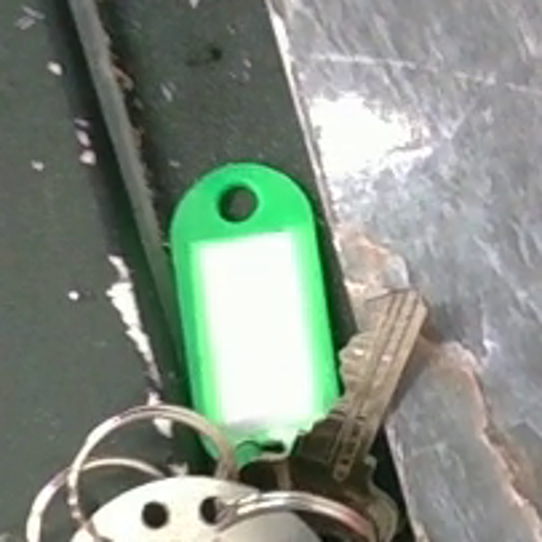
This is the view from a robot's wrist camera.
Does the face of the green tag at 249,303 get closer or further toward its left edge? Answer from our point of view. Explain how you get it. Normal (right, down, forward): (-0.20, -0.11, -0.97)
Result: Further
